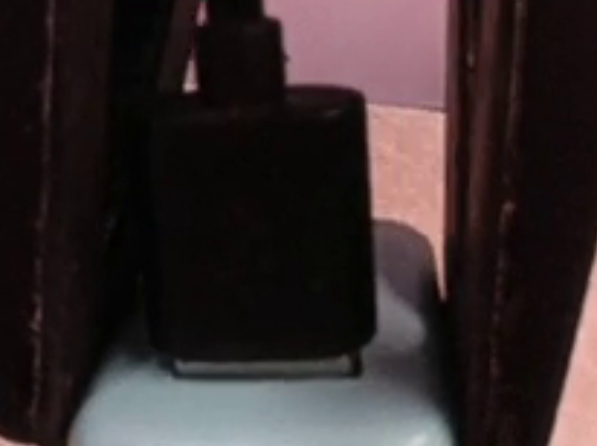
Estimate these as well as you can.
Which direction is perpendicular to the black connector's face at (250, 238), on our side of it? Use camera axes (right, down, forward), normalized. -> x=0.07, y=0.17, z=-0.98
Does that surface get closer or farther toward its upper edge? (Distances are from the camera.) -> Closer.
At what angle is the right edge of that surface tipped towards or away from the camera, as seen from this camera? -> 1 degree away from the camera.
